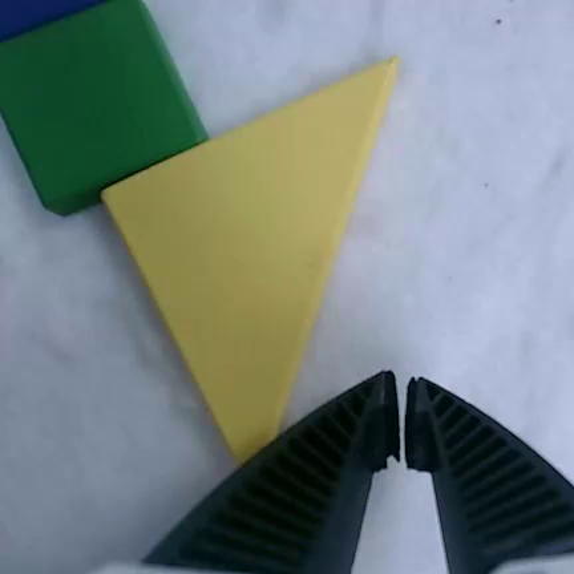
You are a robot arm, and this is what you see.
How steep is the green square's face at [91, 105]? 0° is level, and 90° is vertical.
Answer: 2 deg.
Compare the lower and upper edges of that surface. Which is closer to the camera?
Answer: The lower edge.
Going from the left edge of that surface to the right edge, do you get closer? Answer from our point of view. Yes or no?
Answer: Yes.
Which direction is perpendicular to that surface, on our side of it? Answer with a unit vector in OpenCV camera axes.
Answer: (-0.16, -0.15, -0.97)
